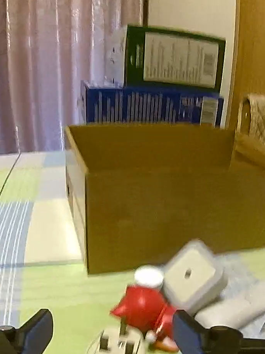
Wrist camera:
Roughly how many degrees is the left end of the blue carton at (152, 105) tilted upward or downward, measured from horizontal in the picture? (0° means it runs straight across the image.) Up by 1°
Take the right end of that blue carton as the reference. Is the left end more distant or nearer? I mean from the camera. Nearer
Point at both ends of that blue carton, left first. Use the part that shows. (80, 106) and (223, 110)
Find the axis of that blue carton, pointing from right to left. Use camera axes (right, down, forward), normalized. x=-0.98, y=0.05, z=-0.21
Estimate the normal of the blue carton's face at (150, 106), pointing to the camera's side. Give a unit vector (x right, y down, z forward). x=0.21, y=0.38, z=-0.90
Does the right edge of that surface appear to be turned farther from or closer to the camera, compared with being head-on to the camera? Farther
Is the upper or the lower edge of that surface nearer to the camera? Upper
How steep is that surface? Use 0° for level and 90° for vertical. 90°
